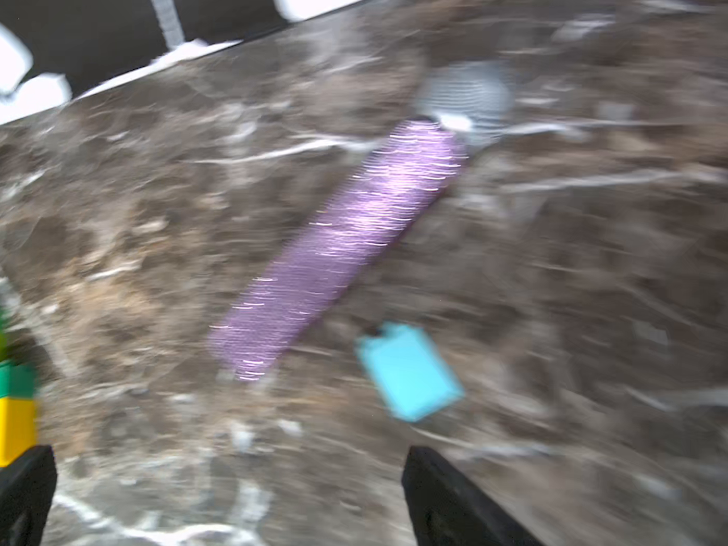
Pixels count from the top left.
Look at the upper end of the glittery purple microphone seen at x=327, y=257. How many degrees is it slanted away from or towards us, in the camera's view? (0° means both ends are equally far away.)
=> away from us by 15°
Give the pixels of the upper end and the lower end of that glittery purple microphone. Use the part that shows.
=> x=451, y=131 and x=223, y=363
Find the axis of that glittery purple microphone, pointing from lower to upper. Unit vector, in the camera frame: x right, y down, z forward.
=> x=0.68, y=-0.69, z=0.26
